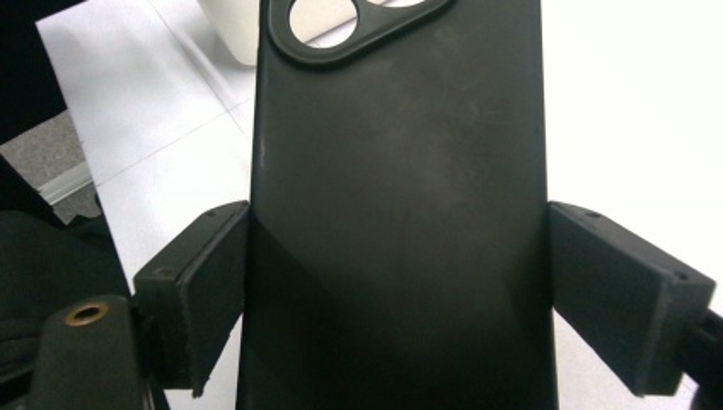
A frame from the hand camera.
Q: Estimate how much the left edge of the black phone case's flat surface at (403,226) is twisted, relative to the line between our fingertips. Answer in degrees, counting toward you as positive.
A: -1
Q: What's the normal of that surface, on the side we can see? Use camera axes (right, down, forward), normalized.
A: (-0.01, -0.10, -1.00)
